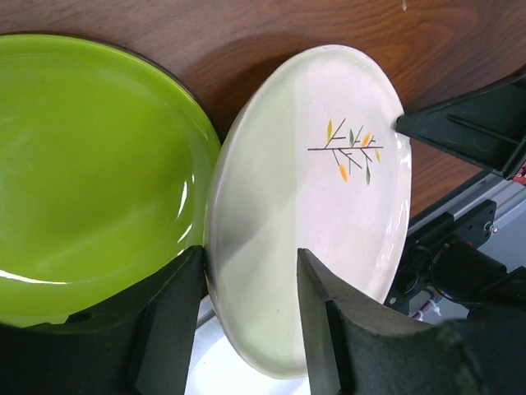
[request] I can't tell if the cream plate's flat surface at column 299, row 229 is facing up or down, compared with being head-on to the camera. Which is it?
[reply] Down
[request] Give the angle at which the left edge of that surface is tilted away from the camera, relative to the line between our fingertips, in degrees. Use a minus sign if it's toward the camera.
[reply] -43
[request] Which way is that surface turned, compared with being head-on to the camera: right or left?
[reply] Right
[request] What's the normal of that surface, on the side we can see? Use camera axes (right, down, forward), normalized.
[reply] (0.68, 0.14, -0.72)
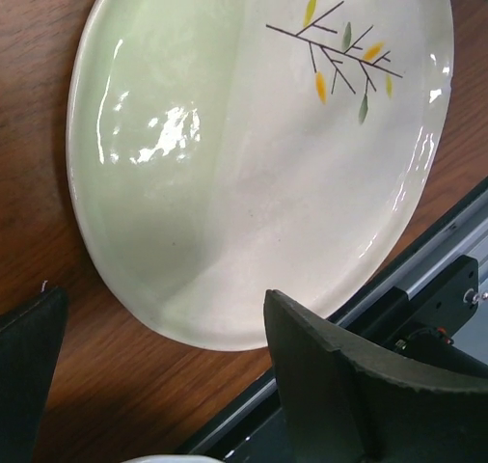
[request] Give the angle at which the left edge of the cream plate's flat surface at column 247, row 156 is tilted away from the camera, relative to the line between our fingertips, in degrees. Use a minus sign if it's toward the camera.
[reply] -26
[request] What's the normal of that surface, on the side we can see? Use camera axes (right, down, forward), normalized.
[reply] (0.57, 0.34, -0.75)
